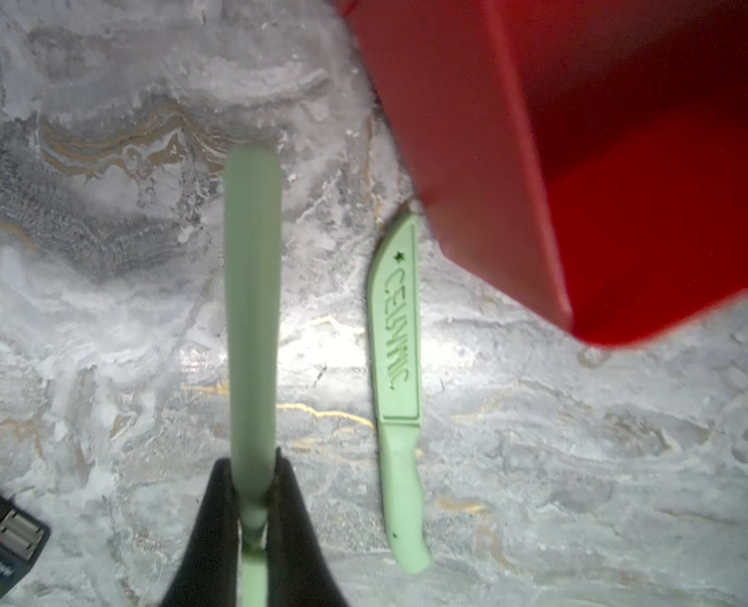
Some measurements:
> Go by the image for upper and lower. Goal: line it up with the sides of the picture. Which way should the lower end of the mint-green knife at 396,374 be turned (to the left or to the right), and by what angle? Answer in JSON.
{"turn": "left", "degrees": 2}
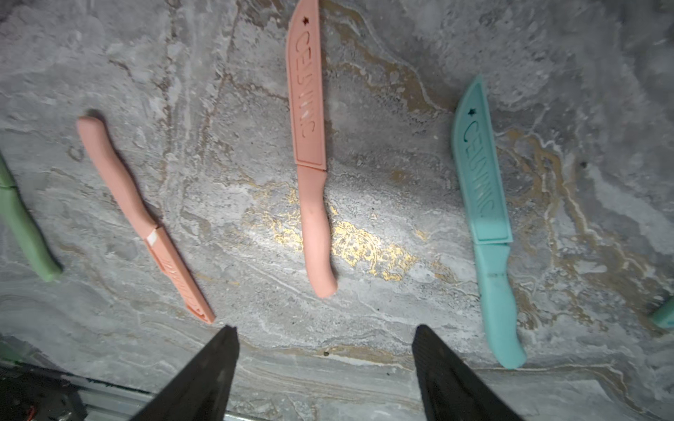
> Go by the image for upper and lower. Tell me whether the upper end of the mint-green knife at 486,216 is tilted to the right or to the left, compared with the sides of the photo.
left
